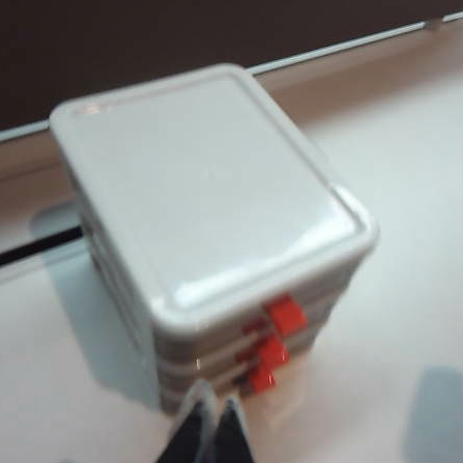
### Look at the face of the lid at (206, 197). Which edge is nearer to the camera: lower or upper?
lower

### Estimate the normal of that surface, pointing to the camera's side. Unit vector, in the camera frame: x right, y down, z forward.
x=0.09, y=-0.57, z=-0.82

